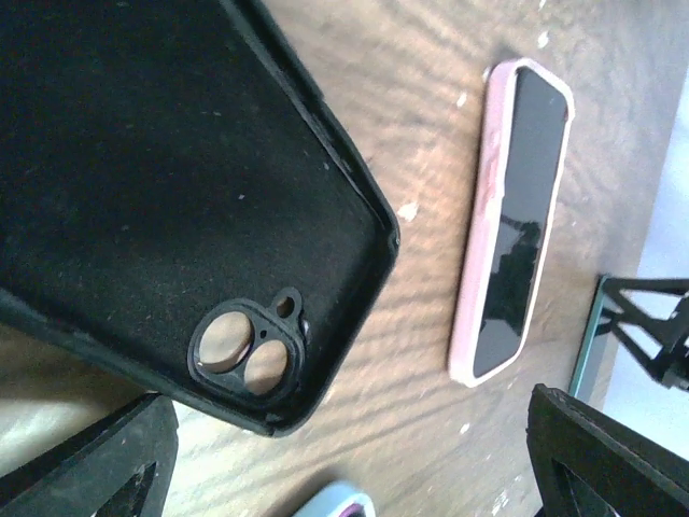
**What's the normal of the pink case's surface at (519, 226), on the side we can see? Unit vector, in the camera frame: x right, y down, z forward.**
[0.71, 0.20, -0.68]

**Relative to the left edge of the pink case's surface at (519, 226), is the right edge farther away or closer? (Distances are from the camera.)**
Farther away

